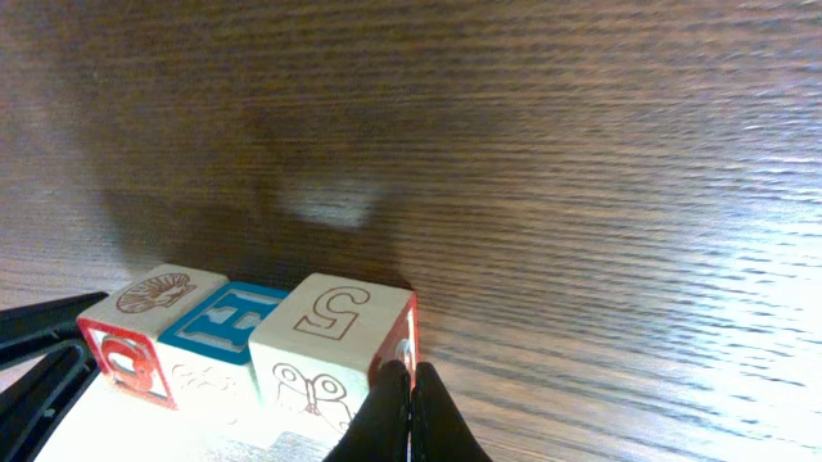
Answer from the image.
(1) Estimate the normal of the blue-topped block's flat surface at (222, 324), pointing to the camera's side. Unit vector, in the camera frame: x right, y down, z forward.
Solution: [-0.04, -0.87, -0.49]
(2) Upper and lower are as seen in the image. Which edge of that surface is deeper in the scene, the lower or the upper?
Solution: Upper.
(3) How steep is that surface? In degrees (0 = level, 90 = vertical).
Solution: 87 degrees.
